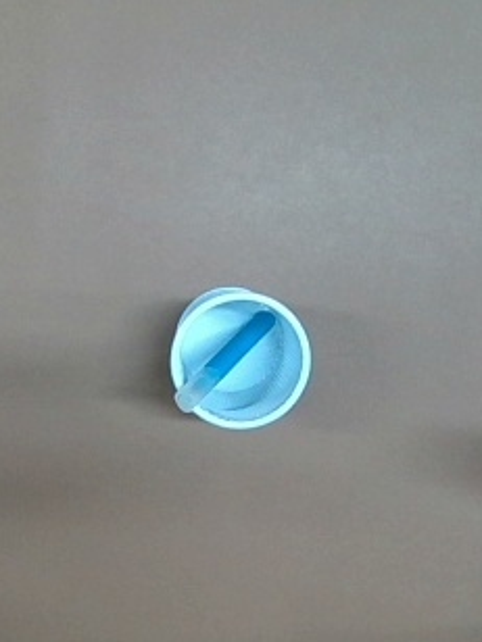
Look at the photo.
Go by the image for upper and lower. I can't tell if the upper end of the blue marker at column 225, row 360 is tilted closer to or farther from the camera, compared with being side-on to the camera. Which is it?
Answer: Farther
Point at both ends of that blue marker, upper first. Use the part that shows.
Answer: column 271, row 312 and column 179, row 406
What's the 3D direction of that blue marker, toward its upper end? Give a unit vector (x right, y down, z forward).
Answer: x=0.46, y=-0.45, z=0.76
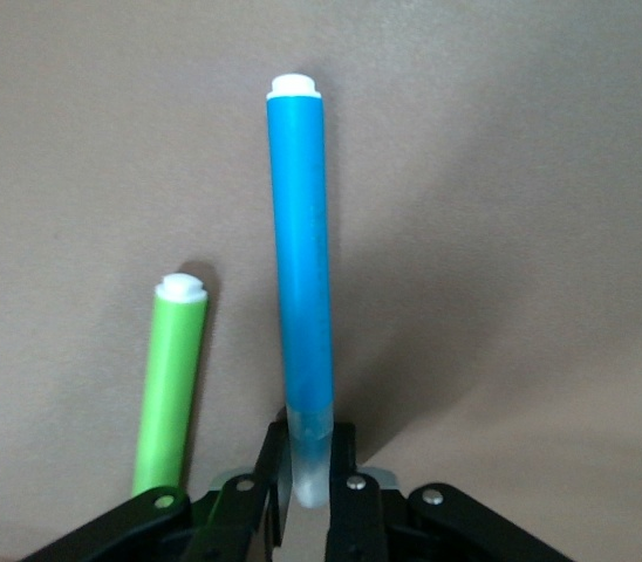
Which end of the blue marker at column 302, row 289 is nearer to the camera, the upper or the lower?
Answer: Upper
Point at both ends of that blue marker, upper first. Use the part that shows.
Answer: column 290, row 74 and column 314, row 506
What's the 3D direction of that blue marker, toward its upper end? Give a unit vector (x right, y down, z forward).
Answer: x=-0.04, y=-0.96, z=-0.26
